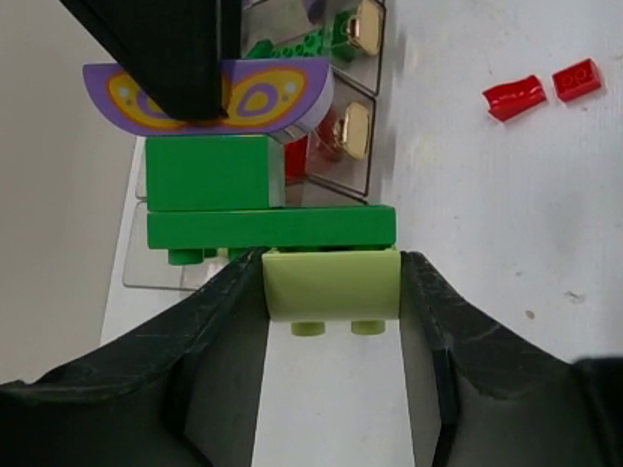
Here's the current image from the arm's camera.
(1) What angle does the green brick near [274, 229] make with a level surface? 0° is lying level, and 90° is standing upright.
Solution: 30 degrees.
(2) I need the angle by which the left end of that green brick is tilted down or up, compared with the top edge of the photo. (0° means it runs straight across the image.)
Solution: Down by 1 degree.
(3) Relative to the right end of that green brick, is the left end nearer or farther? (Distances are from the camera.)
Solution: Farther.
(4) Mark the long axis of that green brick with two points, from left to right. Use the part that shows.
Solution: [147, 231] and [395, 226]
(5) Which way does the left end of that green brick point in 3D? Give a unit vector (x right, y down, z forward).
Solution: x=-0.97, y=0.02, z=0.24
